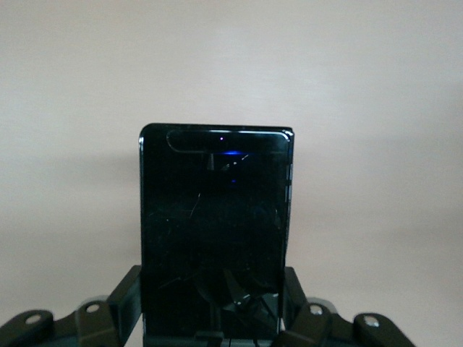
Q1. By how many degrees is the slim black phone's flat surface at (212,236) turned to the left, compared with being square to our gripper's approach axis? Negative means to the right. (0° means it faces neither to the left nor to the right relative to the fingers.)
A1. 1

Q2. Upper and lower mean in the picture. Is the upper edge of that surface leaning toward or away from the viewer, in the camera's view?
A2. Toward.

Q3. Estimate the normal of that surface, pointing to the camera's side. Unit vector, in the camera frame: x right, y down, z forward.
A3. (-0.02, 0.11, -0.99)

